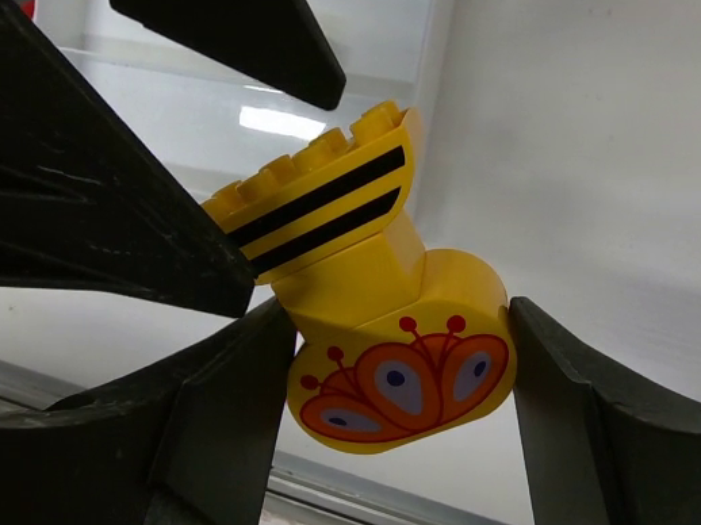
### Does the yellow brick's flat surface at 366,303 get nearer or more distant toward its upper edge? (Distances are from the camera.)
nearer

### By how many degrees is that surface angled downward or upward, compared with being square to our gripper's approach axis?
29 degrees up

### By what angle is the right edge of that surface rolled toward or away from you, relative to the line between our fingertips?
3 degrees toward

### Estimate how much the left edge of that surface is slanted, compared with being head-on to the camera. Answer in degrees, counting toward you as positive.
-10

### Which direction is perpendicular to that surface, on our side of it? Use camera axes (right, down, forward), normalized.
(-0.18, 0.39, -0.90)

